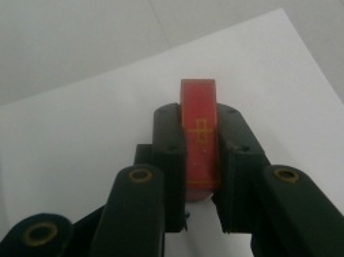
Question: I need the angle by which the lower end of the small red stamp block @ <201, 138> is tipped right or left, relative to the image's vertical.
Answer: Right by 2°.

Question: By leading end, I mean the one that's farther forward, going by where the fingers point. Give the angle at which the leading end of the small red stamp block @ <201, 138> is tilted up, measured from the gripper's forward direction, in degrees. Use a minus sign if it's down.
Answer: 49

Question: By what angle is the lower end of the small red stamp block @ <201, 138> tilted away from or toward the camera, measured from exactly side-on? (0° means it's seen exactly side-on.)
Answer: Toward the camera by 19°.

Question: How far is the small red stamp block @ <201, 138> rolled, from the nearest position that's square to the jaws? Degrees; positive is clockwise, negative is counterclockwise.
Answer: 0

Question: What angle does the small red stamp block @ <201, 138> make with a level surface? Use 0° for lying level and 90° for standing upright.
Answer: 0°.

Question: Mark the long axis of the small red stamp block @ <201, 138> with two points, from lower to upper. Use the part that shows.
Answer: <204, 200> and <198, 78>

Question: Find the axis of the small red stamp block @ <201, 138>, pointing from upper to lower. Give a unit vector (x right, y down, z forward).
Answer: (0.00, 0.94, -0.35)

